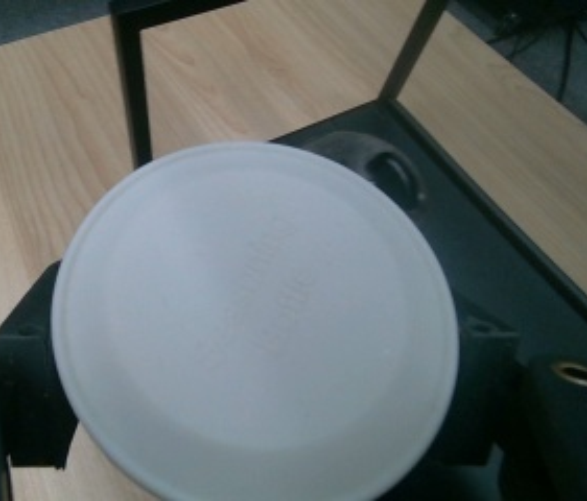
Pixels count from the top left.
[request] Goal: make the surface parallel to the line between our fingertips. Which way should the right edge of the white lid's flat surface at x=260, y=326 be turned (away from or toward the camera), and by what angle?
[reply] Turn it 1 degree away from the camera
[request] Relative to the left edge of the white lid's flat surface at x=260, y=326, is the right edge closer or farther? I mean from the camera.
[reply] Farther
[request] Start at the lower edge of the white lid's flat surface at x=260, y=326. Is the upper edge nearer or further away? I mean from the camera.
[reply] Further away
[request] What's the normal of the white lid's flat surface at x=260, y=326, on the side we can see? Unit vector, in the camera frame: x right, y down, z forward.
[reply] x=0.20, y=-0.43, z=-0.88
